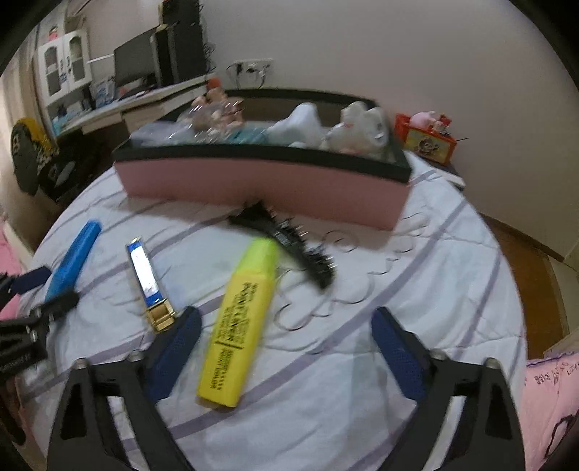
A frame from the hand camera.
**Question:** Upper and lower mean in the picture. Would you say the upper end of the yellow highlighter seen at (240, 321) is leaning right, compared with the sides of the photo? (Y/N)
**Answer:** Y

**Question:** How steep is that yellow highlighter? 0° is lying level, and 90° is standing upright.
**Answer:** 2 degrees.

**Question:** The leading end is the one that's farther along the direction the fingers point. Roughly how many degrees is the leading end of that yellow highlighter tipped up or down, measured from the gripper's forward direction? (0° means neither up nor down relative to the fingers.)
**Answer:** Up by 38 degrees.

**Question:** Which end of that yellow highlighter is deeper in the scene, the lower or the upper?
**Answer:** Upper.

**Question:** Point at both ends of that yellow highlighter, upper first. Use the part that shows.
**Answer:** (266, 238) and (216, 402)

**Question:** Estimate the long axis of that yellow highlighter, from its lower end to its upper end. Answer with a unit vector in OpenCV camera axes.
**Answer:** (0.19, -0.74, 0.64)

